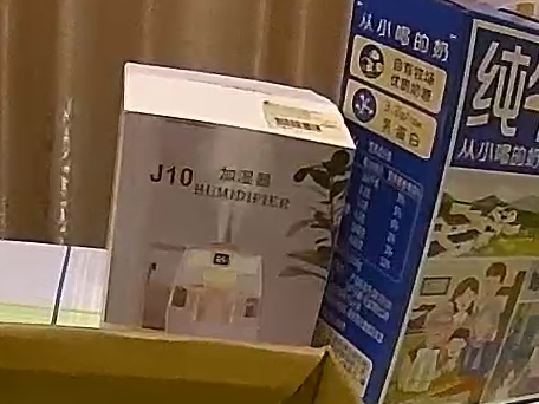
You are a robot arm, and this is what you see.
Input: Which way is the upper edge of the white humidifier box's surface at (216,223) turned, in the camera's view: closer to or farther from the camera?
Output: closer
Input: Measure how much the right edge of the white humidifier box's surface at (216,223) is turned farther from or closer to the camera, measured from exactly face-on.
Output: farther by 5°
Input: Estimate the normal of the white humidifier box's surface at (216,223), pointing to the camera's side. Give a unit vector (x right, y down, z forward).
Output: x=0.13, y=0.35, z=-0.93
